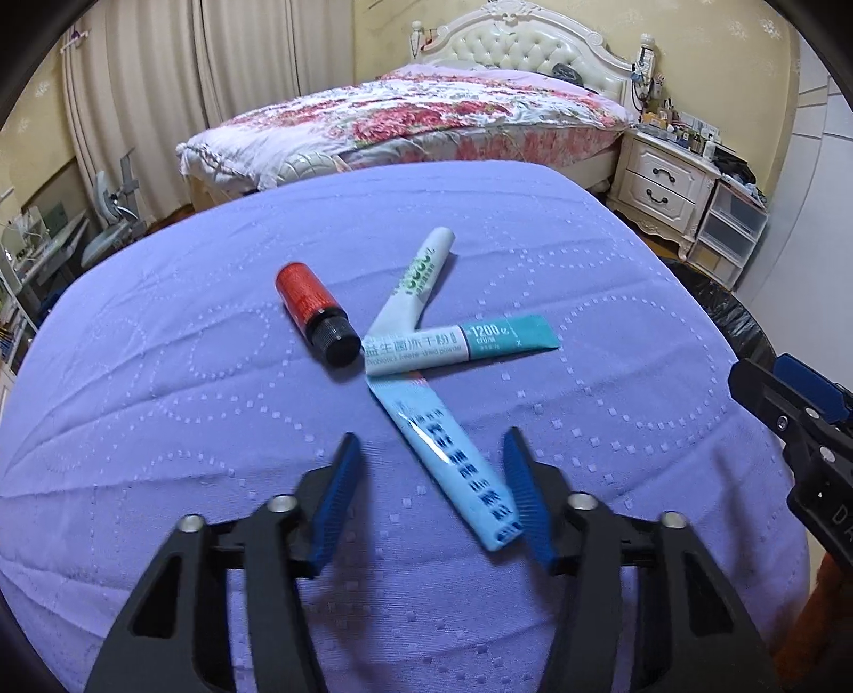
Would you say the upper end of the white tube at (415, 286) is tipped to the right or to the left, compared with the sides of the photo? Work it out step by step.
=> Ends: upper (447, 228); lower (384, 344)
Result: right
